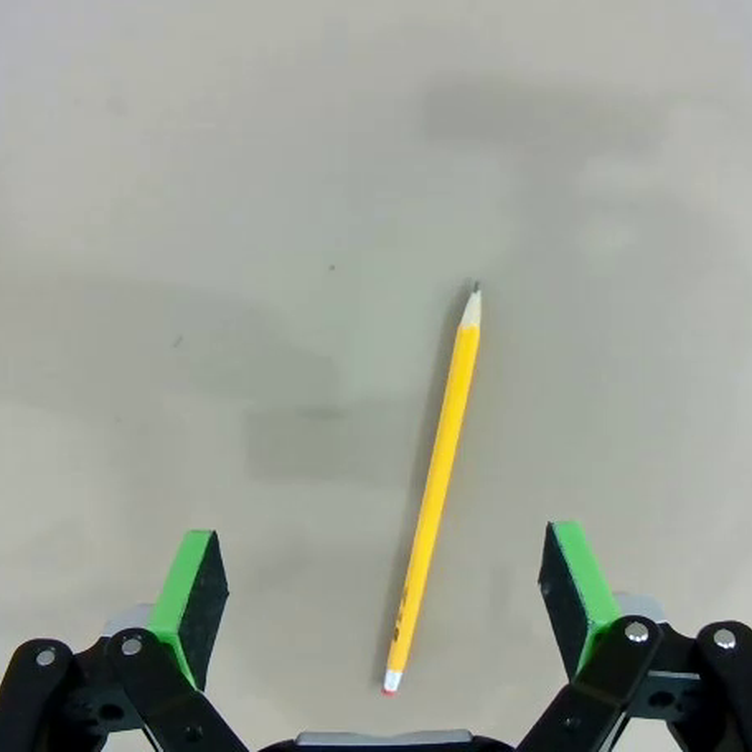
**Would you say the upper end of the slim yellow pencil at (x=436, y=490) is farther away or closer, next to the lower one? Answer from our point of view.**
closer

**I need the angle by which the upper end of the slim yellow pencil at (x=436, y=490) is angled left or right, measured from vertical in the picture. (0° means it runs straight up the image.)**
right by 12 degrees

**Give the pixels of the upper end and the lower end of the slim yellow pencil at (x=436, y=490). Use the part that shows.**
(x=477, y=284) and (x=387, y=694)

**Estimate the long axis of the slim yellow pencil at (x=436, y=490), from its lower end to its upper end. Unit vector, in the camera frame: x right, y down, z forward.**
(0.15, -0.94, -0.31)

